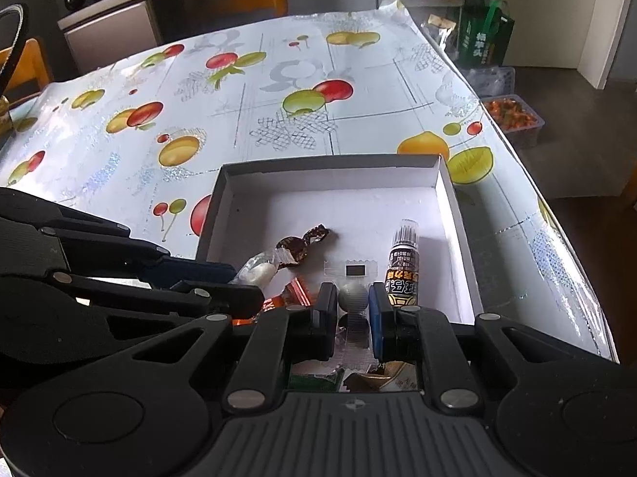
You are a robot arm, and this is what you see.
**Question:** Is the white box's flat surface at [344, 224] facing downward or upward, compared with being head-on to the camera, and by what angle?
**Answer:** 36 degrees up

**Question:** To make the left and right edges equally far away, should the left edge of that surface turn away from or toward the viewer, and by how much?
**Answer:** turn it 4 degrees toward the viewer

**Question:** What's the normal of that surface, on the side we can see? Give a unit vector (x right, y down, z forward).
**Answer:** (-0.12, -0.55, -0.83)

